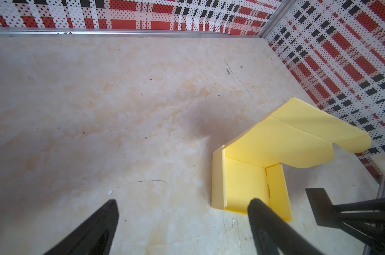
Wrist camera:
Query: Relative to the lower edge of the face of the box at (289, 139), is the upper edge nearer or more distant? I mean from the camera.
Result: Nearer
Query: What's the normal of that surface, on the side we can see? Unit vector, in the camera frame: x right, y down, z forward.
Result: x=-0.07, y=0.84, z=-0.55
